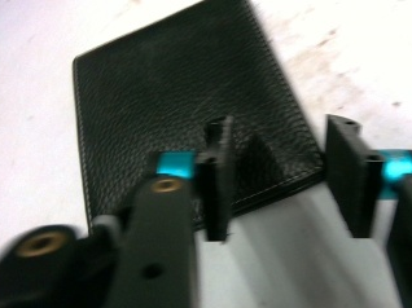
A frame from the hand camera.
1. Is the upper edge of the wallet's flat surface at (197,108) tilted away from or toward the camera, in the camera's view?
away from the camera
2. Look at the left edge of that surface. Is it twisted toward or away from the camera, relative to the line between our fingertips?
away from the camera
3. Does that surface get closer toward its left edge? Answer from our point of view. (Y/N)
N
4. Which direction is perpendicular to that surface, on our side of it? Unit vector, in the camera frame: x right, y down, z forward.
(-0.39, -0.33, -0.86)
